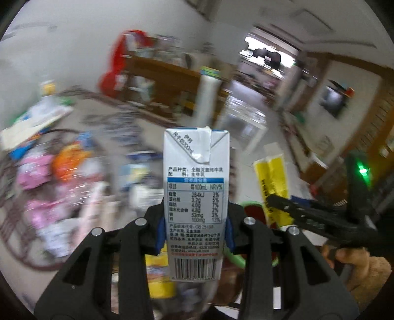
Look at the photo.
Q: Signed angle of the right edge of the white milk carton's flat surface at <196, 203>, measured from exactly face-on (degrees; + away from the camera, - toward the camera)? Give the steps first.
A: Normal (right, down, forward): x=0.03, y=0.04, z=-1.00
Result: 1
